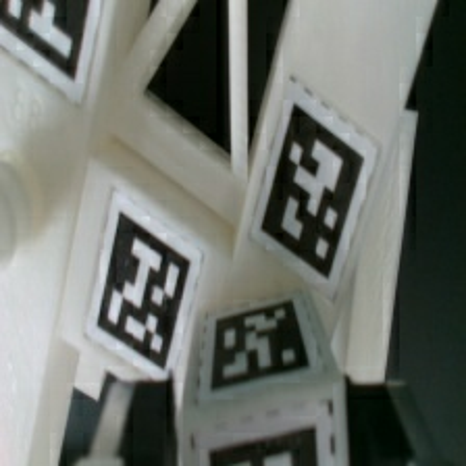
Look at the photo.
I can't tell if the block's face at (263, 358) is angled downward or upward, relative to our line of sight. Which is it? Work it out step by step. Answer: Normal (right, down, forward): x=-0.15, y=-0.96, z=-0.23
Result: Upward.
